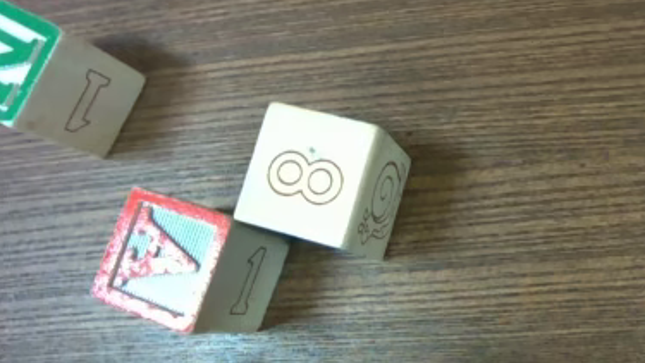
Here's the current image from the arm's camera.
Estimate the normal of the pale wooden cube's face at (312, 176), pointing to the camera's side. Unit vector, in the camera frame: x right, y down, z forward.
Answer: [-0.39, -0.22, -0.89]
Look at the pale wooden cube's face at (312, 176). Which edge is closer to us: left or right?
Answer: Right
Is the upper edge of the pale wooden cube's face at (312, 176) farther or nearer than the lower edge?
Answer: Farther
